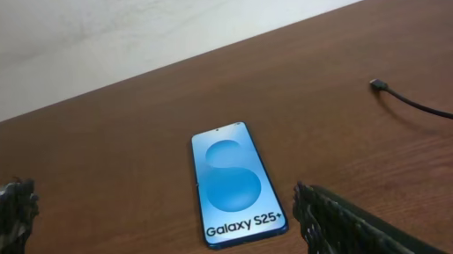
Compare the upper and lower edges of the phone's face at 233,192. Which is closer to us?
Lower
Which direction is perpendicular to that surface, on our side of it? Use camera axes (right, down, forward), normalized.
x=-0.22, y=-0.75, z=-0.62
